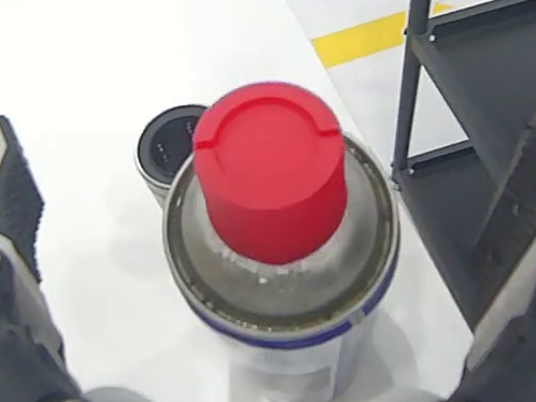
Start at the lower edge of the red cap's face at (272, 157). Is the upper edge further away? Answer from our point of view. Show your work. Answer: Normal (right, down, forward): [-0.12, -0.41, -0.90]
Result: Yep.
